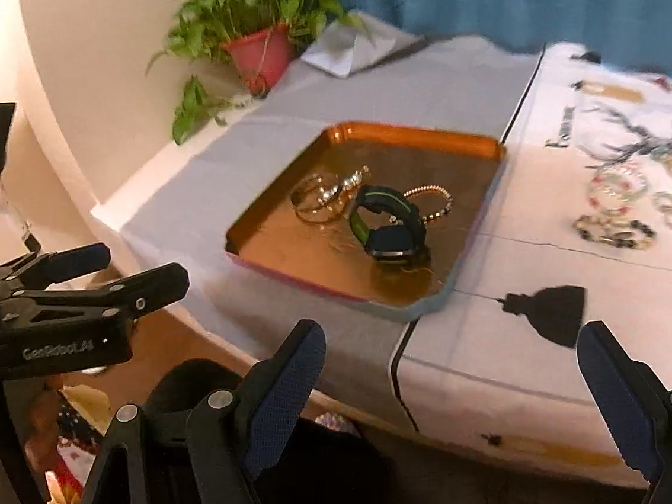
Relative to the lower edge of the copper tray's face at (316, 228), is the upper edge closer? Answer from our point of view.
no
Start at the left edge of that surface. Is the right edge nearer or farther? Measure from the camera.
nearer
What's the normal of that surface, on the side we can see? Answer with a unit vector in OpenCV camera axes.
(-0.31, -0.66, -0.68)
